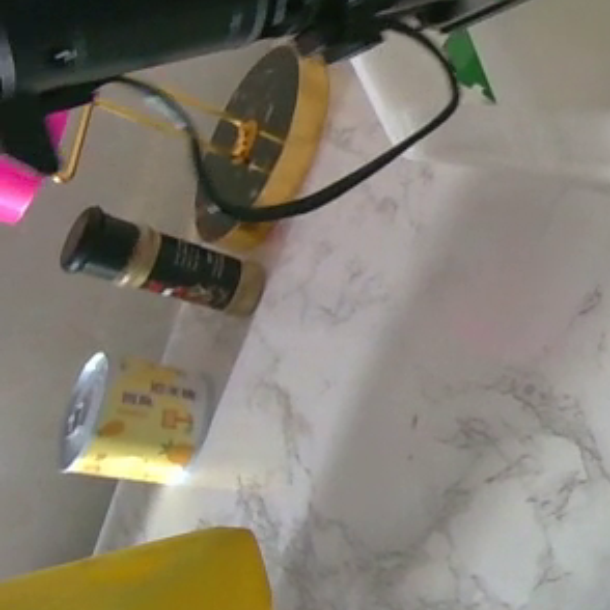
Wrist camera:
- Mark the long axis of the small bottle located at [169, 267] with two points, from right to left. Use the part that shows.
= [260, 295] and [68, 236]
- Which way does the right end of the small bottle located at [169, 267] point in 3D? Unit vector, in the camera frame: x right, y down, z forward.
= [0.86, 0.30, 0.41]
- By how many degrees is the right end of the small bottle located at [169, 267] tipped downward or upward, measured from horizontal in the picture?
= 17 degrees downward
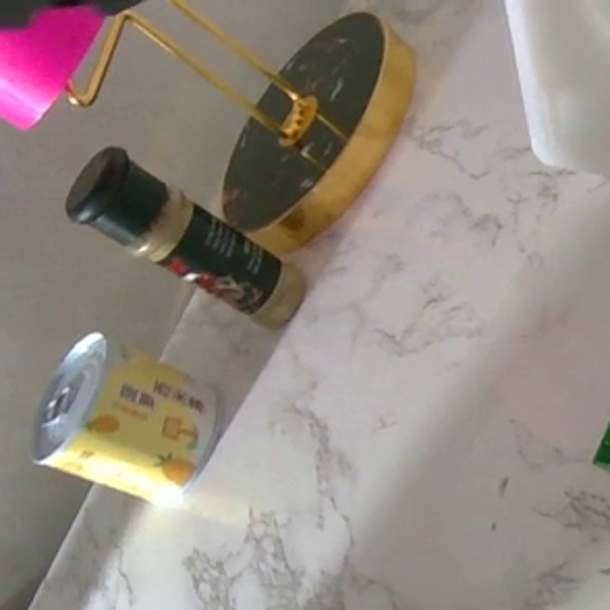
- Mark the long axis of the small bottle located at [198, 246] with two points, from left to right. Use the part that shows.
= [80, 173] and [298, 309]
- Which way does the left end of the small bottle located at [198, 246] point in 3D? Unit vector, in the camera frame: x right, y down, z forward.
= [-0.77, -0.49, -0.41]
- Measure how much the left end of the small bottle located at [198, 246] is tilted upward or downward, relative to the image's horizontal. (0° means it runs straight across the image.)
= 32 degrees upward
